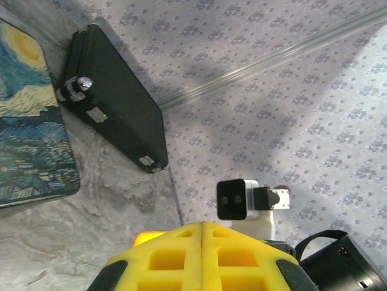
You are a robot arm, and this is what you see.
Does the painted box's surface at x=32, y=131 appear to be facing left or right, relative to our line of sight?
Right
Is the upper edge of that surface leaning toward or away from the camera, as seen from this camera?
Away from the camera
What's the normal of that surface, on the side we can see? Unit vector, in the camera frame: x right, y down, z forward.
x=0.92, y=-0.35, z=-0.20
